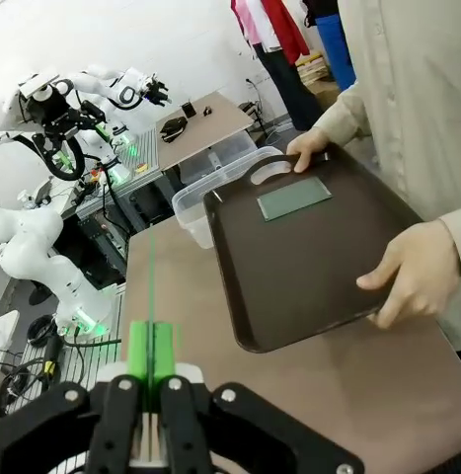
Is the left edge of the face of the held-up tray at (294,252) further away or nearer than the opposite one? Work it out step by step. Normal (right, down, forward): x=-0.35, y=-0.73, z=-0.59
Result: Further away
